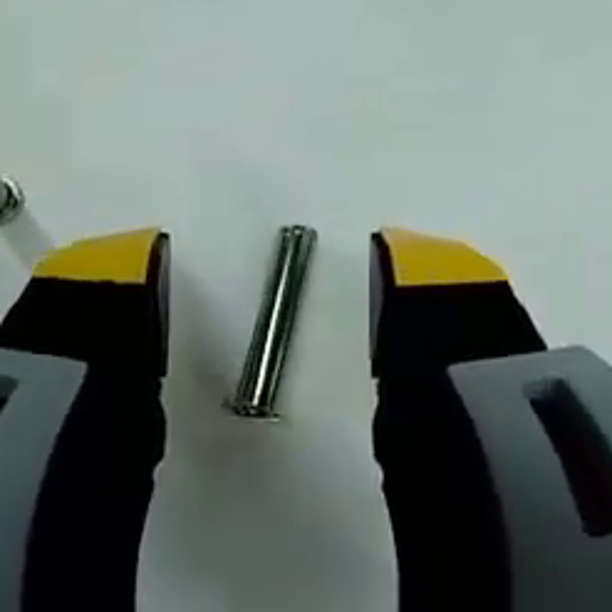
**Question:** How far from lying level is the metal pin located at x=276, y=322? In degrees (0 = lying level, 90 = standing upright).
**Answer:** 3 deg

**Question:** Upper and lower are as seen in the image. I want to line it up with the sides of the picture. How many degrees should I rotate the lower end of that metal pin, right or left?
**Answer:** turn it 15 deg right

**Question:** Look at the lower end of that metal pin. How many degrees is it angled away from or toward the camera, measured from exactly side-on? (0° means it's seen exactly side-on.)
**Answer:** 12 deg toward the camera

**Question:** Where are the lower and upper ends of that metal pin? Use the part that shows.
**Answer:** x=249, y=417 and x=300, y=225

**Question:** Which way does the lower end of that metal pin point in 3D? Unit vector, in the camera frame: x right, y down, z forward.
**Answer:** x=-0.20, y=0.95, z=-0.23

